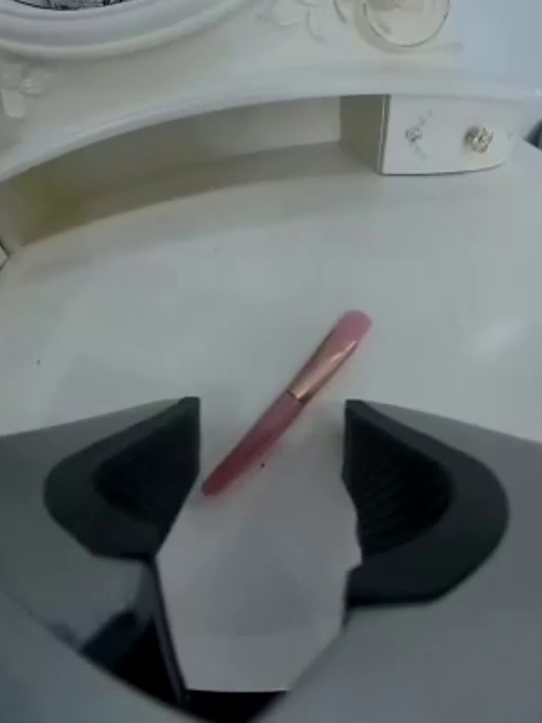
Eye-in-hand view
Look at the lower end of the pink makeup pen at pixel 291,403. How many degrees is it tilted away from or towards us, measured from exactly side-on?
7° towards us
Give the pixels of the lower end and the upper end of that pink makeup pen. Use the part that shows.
205,493 and 364,313
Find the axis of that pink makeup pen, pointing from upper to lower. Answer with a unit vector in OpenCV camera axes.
x=-0.68, y=0.72, z=-0.16
